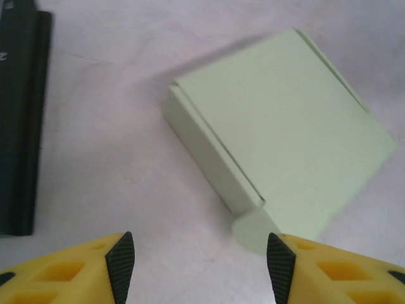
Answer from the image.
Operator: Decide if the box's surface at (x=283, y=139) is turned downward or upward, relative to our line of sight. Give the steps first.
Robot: Normal (right, down, forward): [0.28, -0.33, -0.90]
Result: upward
